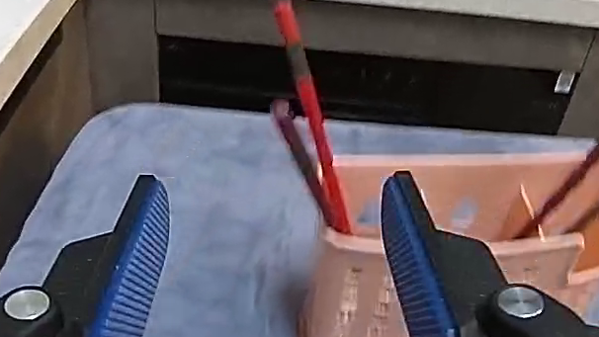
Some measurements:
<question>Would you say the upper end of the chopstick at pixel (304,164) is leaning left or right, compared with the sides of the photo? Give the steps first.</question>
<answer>Ends: upper (275,100); lower (334,228)
Result: Left.</answer>
